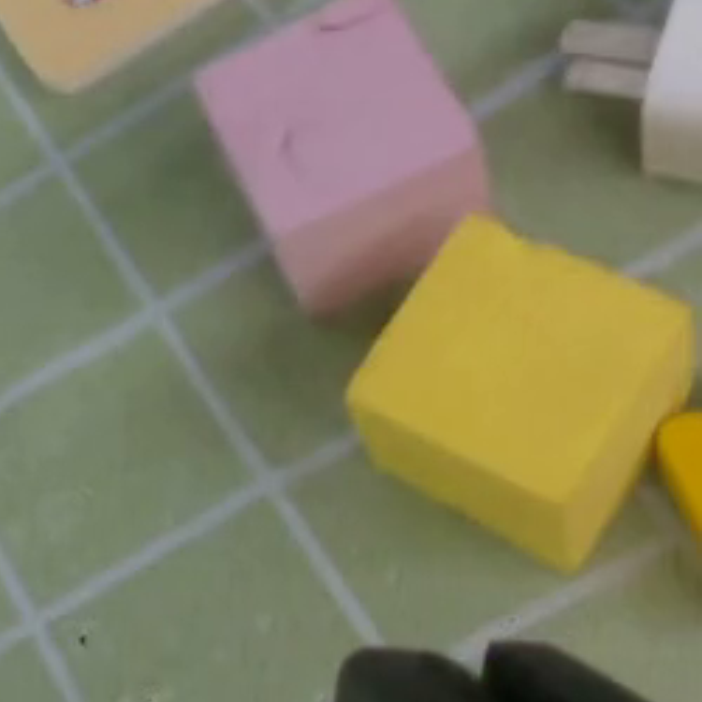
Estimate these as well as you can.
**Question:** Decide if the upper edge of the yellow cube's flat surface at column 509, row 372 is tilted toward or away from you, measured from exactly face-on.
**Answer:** Away from me

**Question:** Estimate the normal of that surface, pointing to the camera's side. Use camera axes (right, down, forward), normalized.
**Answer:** x=-0.16, y=-0.38, z=-0.91

